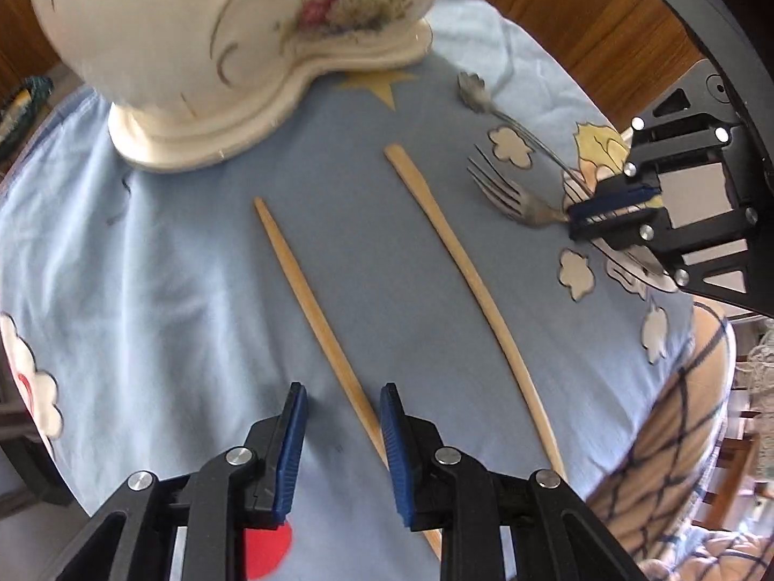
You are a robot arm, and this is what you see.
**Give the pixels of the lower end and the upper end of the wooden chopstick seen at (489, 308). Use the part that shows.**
(562, 482) and (388, 146)

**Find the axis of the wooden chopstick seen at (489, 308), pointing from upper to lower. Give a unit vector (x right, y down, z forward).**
[0.49, 0.87, -0.08]

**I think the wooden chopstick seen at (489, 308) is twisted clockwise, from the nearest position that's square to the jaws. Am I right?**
No

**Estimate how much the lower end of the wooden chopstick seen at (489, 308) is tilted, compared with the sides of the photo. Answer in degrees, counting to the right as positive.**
27

